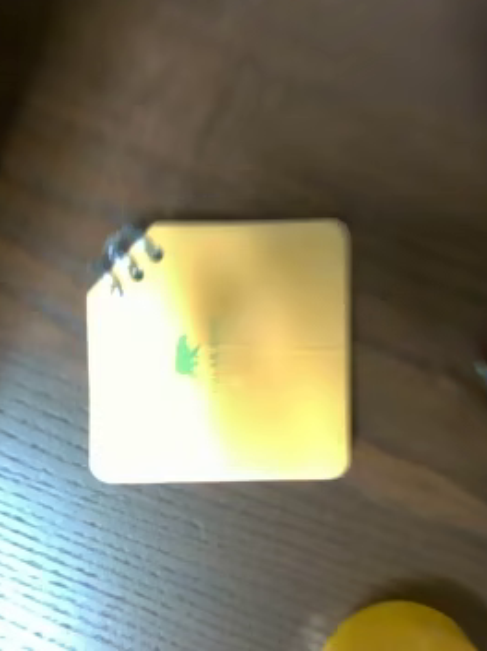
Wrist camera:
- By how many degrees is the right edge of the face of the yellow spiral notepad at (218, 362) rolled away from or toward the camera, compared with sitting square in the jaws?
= 0°
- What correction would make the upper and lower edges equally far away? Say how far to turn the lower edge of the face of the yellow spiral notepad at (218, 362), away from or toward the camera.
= turn it 5° toward the camera
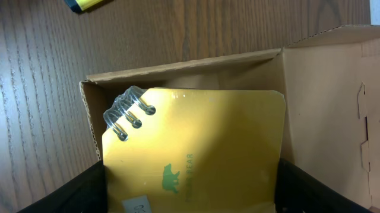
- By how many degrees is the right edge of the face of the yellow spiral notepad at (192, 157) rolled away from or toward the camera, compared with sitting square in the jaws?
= 4° away from the camera
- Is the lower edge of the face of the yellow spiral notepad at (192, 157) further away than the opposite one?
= yes
